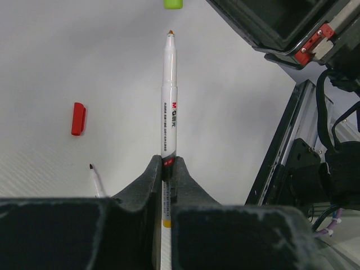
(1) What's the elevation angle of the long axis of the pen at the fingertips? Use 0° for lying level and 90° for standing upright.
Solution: 27 deg.
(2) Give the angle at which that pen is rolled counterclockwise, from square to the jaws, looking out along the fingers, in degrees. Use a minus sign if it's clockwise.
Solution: -3
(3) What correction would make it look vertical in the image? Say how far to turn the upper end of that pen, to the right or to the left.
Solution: Turn it 2 deg to the left.
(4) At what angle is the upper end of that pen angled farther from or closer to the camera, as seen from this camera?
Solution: 7 deg closer to the camera.
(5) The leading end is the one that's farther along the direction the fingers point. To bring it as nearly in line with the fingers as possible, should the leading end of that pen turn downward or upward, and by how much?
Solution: Turn it 48 deg downward.
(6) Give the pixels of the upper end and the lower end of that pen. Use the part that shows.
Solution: x=171, y=30 and x=165, y=227
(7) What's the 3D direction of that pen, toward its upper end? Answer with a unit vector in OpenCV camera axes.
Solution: x=0.04, y=-0.99, z=-0.13
